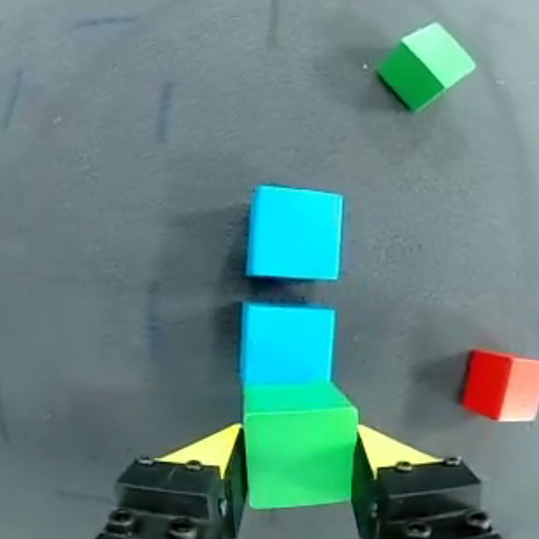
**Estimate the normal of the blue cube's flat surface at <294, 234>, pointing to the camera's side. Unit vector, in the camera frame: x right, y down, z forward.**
x=0.12, y=-0.05, z=-0.99

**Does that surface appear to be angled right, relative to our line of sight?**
Yes

